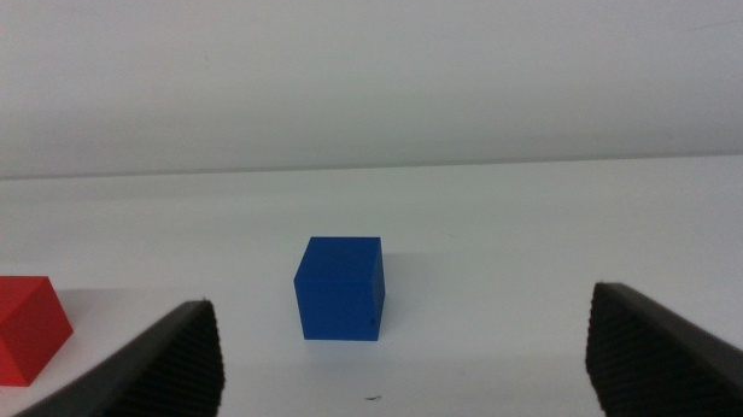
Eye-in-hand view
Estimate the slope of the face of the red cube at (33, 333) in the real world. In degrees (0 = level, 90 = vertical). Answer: 89°
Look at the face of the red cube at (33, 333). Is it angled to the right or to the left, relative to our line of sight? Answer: right
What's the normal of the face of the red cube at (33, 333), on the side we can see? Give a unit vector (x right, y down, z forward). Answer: x=0.99, y=-0.01, z=-0.12
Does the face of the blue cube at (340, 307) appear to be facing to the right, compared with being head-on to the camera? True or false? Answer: false
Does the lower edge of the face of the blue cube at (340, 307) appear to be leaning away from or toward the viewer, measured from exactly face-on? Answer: away
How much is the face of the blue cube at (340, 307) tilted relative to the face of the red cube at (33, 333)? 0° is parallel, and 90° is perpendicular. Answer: 88°
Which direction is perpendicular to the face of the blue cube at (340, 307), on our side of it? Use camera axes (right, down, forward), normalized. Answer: x=-0.12, y=0.53, z=-0.84
